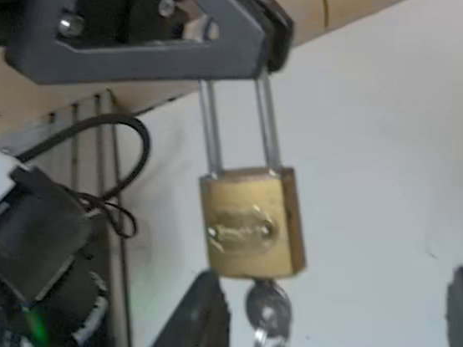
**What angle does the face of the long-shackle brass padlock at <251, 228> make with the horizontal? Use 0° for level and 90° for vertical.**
58 deg

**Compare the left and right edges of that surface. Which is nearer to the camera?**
The right edge

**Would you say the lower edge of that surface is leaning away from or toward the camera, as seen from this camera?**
Away from the camera

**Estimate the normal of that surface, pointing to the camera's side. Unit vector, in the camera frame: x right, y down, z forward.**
x=-0.49, y=0.27, z=-0.83

